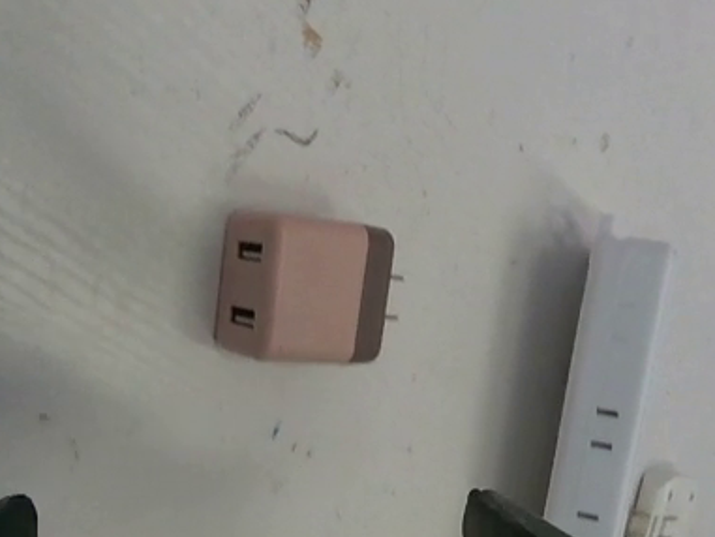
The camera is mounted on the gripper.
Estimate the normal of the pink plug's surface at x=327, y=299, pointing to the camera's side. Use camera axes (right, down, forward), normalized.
[0.68, 0.06, -0.73]

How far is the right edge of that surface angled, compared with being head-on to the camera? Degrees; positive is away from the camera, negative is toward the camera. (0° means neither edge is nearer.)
41

